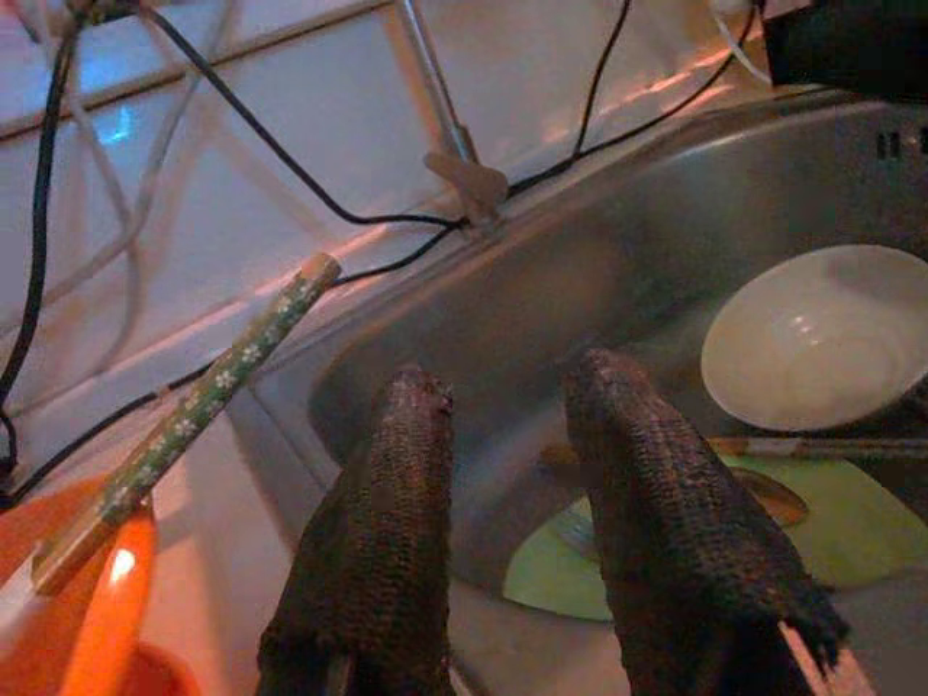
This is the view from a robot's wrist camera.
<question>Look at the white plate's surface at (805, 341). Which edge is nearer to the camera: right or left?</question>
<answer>The right edge.</answer>
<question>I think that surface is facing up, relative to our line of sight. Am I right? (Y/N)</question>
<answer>Y</answer>
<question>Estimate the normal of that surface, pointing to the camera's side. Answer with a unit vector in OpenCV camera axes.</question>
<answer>x=-0.70, y=-0.49, z=-0.52</answer>
